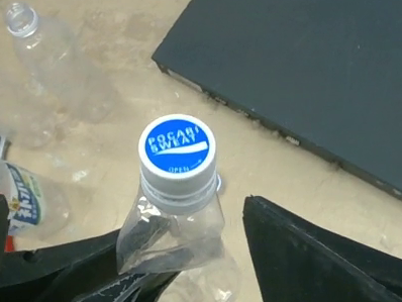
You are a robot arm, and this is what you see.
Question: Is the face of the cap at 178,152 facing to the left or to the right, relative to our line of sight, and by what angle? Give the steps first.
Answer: Normal (right, down, forward): [-0.02, -0.50, -0.87]
Result: Left by 4 degrees.

